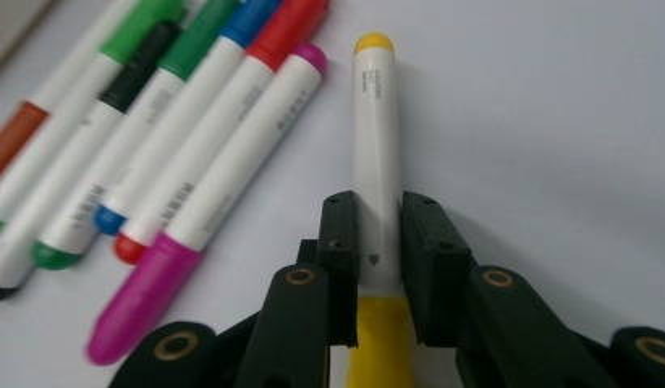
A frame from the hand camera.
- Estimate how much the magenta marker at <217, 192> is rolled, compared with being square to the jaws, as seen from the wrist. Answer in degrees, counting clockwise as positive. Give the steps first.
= Ends: upper <316, 47>; lower <100, 365>
Axis, lower to upper (right, down, forward): (0.51, -0.84, 0.17)
Fingers: (0.02, -0.29, 0.96)
Result: 34
